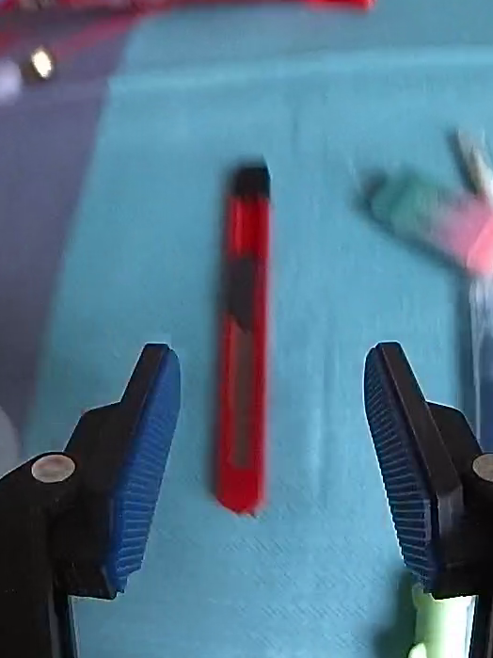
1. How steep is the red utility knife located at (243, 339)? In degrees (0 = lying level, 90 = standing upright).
1°
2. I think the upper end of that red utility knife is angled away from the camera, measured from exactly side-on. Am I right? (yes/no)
Yes
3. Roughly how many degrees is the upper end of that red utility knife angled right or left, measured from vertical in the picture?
1° right
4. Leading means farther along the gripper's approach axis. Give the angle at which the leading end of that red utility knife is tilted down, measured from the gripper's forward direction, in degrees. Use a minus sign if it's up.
-43
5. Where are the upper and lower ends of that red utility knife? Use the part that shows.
(248, 162) and (240, 514)
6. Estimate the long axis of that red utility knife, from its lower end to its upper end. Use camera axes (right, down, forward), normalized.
[0.02, -0.94, 0.35]
